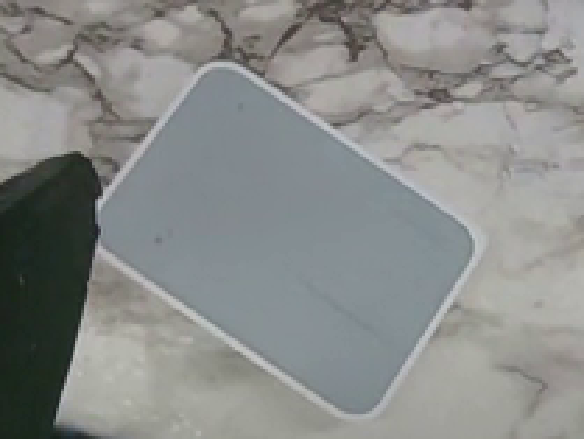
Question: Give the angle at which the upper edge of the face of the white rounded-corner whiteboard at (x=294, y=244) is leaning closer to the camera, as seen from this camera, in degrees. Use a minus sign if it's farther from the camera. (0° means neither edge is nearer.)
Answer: -5

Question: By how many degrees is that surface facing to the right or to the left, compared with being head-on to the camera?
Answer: 1° left

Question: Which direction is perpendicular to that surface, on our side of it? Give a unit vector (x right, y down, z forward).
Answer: (-0.01, -0.11, -0.99)

